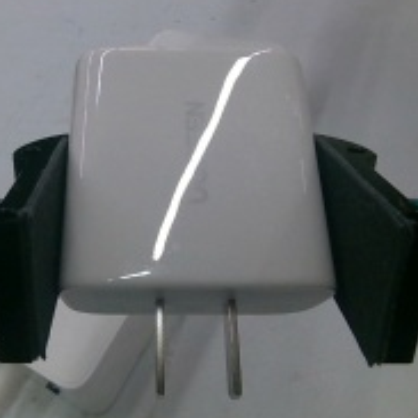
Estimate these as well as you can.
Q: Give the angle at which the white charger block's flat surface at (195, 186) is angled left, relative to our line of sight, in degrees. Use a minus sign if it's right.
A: -5
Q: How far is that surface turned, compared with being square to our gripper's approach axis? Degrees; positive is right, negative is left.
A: -2
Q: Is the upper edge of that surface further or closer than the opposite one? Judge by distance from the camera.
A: further
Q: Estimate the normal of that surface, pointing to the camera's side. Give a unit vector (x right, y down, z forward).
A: (0.10, -0.35, -0.93)
